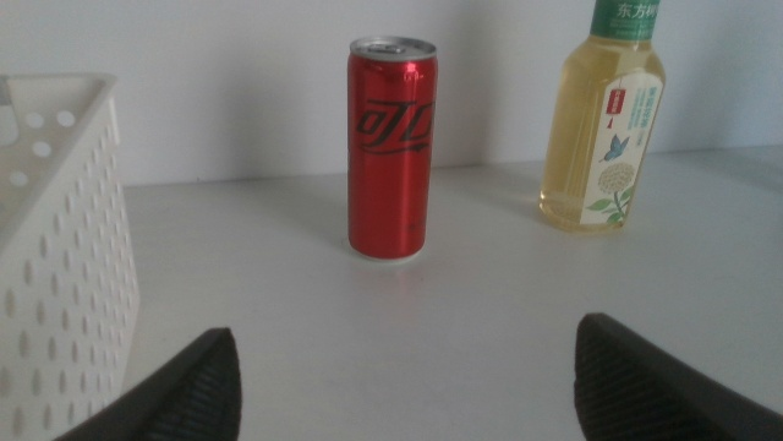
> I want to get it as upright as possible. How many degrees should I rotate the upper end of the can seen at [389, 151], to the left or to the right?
Turn it 1 degree to the left
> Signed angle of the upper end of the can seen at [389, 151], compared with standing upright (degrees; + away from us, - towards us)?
-6
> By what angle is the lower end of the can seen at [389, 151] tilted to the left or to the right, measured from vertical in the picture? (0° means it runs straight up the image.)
1 degree to the left
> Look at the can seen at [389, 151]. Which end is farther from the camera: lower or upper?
The lower end
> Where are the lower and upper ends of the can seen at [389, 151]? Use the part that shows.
[386, 259] and [392, 37]
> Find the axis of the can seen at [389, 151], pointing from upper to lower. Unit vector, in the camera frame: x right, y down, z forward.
[-0.02, 0.81, 0.58]
